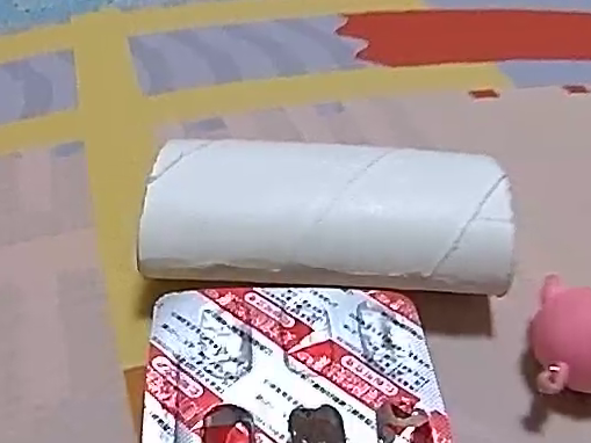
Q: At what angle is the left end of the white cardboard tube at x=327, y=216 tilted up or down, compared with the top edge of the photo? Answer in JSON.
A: {"direction": "up", "degrees": 3}
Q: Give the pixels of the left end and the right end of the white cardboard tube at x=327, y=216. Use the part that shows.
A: x=137, y=209 and x=517, y=231
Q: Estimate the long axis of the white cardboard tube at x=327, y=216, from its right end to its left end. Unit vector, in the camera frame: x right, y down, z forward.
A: (-1.00, -0.05, 0.02)
